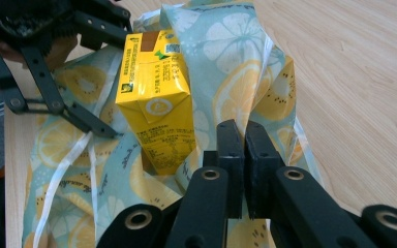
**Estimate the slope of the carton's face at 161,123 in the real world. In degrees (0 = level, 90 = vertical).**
90°

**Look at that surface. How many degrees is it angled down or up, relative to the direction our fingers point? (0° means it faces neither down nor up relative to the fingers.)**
down by 36°

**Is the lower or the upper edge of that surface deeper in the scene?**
lower

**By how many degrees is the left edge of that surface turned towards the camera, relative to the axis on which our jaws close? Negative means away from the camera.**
11

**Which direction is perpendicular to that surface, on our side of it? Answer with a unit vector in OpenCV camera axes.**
[0.14, 0.79, -0.59]

